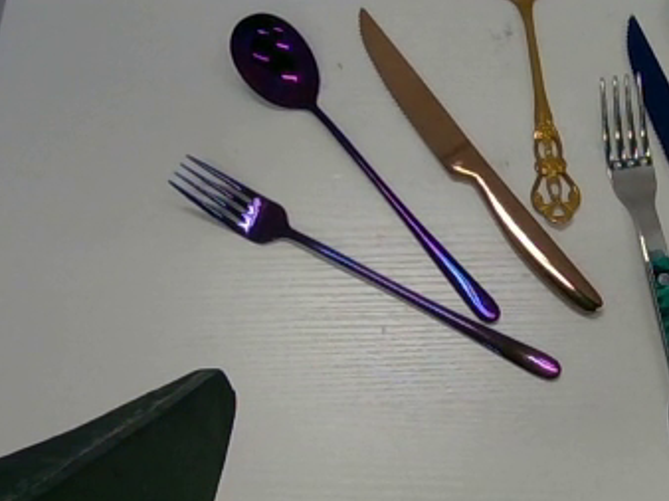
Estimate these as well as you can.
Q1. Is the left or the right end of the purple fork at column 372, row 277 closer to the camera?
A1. Right.

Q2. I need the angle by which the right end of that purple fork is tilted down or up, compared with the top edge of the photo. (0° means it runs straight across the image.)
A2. 27° down.

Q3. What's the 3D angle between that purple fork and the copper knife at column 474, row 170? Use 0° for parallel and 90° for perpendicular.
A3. 26°.

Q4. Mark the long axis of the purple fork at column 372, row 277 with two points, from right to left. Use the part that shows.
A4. column 558, row 374 and column 173, row 174

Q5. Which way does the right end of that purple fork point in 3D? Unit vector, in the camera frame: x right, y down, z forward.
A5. (0.84, 0.44, -0.31)

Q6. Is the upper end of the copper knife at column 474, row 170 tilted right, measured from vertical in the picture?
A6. No.

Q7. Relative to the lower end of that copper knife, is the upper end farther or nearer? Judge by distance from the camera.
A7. Farther.

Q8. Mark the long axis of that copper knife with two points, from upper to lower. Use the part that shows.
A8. column 350, row 17 and column 590, row 314

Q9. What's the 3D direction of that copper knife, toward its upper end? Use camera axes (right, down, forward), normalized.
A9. (-0.53, -0.75, 0.41)

